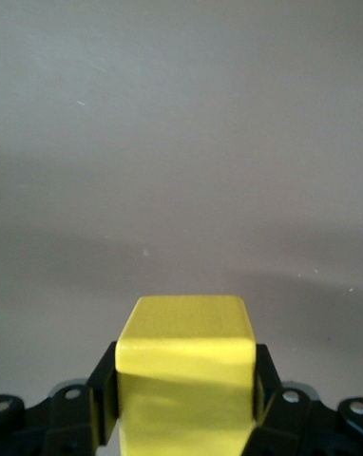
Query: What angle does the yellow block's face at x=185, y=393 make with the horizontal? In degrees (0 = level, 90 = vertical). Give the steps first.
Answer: Normal (right, down, forward): [-0.09, 0.15, -0.98]
Up: [-0.19, 0.22, -0.96]
Result: 7 degrees.
